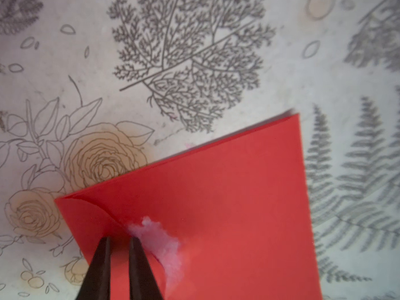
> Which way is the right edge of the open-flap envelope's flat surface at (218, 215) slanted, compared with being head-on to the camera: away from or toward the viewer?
away
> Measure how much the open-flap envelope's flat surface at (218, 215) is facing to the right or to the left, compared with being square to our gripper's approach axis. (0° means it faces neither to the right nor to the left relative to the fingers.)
left by 1 deg
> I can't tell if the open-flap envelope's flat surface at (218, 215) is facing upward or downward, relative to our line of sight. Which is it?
down
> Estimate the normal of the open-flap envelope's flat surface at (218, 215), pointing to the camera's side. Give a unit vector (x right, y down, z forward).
[0.33, 0.36, -0.87]
